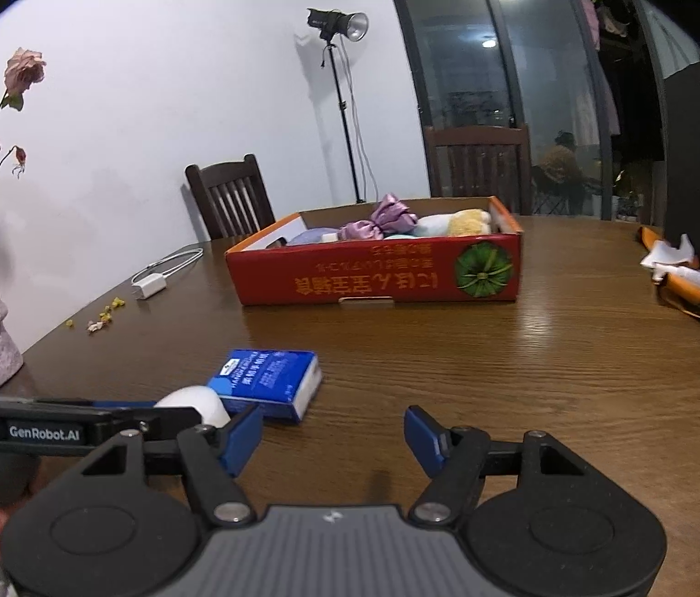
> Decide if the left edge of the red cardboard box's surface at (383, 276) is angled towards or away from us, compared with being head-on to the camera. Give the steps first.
Normal (right, down, forward): [-0.26, 0.48, -0.84]
Result: away
